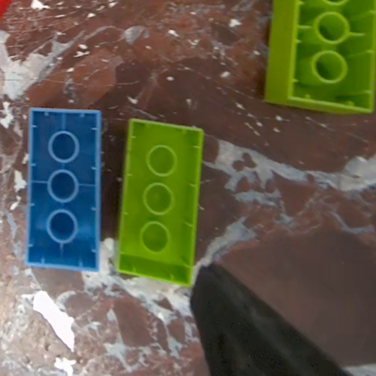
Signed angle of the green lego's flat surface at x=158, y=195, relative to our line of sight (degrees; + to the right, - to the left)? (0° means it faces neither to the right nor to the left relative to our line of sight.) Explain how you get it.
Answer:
Normal (right, down, forward): (0.28, 0.14, -0.95)
Result: 13
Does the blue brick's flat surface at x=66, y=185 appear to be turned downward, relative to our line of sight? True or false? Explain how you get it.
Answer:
Normal (right, down, forward): (0.28, 0.14, -0.95)
Result: True
